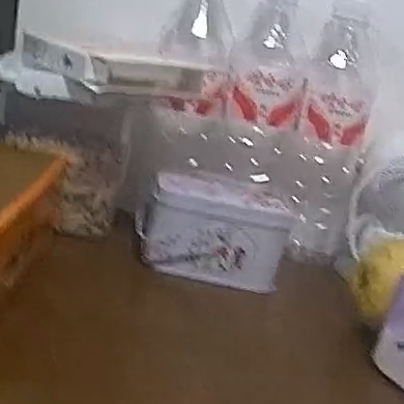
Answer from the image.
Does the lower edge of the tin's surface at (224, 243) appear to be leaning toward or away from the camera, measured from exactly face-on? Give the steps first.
Normal (right, down, forward): x=0.08, y=0.23, z=-0.97
Result: away
